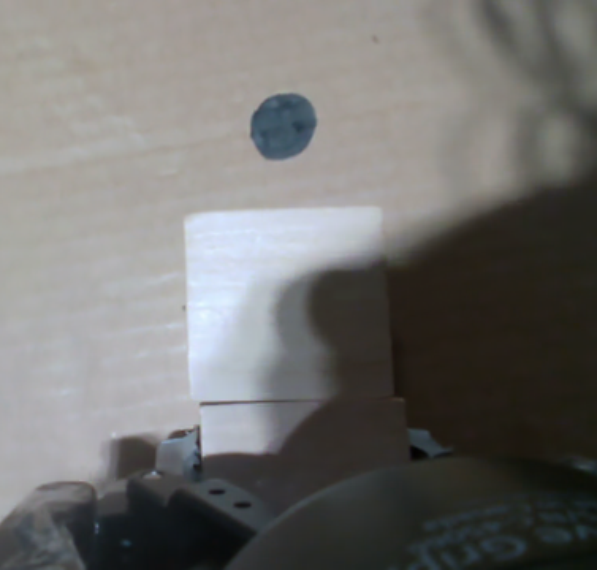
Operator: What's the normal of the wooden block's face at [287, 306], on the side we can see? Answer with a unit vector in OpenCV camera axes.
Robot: x=0.08, y=-0.13, z=-0.99
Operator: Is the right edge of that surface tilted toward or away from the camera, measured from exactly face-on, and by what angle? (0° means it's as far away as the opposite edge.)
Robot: 4 degrees away from the camera.
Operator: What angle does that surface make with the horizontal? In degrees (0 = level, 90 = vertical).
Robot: 1 degree.
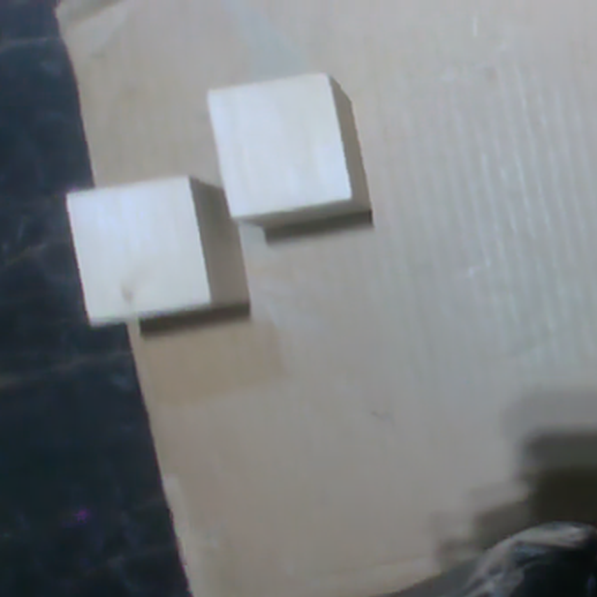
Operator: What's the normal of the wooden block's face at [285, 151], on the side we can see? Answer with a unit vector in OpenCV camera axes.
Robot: x=-0.23, y=0.00, z=-0.97
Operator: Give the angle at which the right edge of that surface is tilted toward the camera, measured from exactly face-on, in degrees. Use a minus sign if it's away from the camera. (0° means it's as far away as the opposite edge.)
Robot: 14
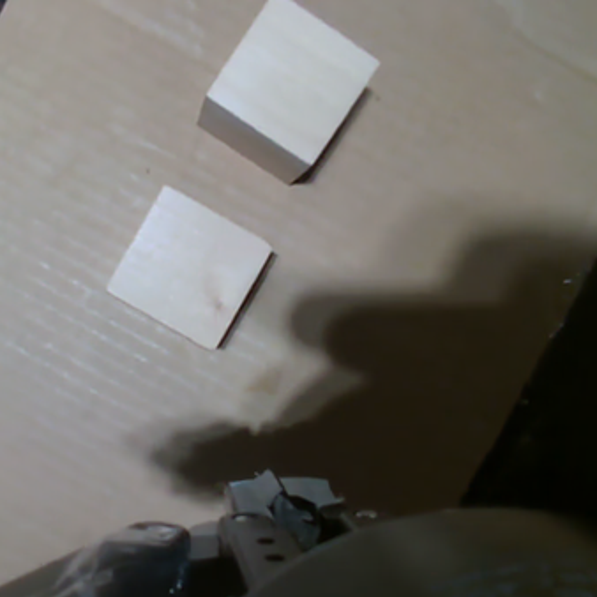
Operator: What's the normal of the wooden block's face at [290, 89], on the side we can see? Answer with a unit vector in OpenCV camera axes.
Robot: x=0.22, y=0.12, z=-0.97
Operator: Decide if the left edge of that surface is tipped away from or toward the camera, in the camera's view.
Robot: Toward the camera.
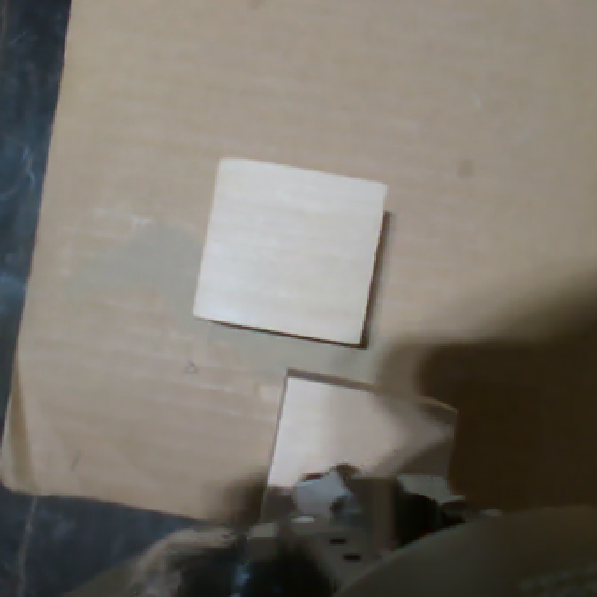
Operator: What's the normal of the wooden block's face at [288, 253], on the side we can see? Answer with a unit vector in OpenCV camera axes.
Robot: x=0.02, y=-0.04, z=-1.00
